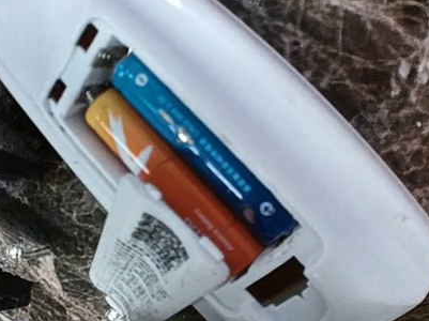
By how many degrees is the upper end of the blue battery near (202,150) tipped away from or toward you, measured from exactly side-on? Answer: 8 deg away
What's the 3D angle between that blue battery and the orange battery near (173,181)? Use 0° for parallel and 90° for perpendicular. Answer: 6 deg
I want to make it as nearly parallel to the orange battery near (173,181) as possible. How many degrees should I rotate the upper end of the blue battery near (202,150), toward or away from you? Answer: Turn it 5 deg away from me
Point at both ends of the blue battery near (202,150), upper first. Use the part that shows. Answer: (117,64) and (285,237)
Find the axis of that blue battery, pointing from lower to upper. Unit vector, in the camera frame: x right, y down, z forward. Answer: x=-0.70, y=-0.71, z=0.08
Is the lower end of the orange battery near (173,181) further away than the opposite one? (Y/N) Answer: N
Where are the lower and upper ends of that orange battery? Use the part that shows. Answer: (253,261) and (93,100)
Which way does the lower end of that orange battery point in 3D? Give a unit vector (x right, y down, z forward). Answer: x=0.71, y=0.68, z=-0.17
